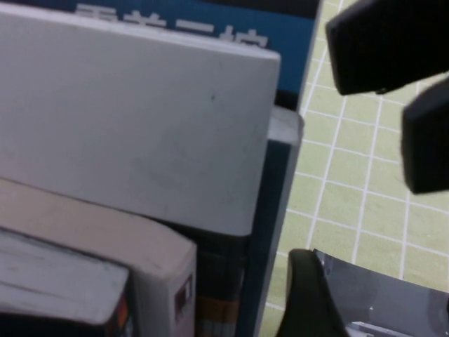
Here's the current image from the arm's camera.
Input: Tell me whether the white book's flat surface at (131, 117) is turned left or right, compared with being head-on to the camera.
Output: left
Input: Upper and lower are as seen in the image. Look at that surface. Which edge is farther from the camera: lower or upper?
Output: lower
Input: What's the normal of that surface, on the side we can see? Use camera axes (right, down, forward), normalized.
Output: (-0.20, 0.55, -0.81)
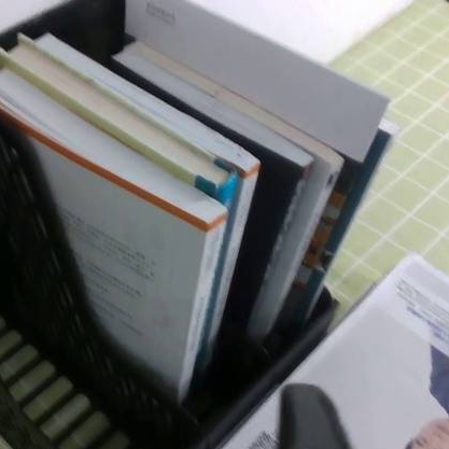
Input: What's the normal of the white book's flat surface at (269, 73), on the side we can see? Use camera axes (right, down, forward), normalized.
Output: (-0.63, 0.43, -0.65)
